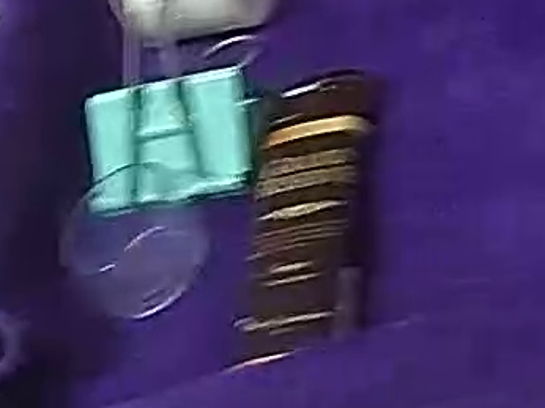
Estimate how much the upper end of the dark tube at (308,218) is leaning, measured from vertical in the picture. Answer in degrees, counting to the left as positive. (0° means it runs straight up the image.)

-6

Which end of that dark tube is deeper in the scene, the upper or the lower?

The upper end

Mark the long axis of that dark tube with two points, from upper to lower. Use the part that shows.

(328,67) and (296,369)

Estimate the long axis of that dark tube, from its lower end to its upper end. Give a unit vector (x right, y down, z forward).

(0.09, -0.76, 0.64)

